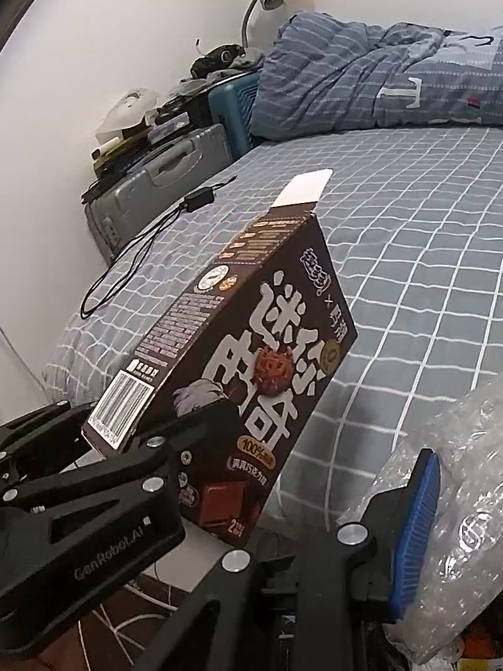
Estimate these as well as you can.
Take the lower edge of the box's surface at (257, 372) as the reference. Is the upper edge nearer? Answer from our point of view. yep
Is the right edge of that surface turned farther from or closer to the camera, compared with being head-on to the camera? farther from the camera
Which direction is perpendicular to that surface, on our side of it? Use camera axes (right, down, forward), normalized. x=0.64, y=0.11, z=-0.76
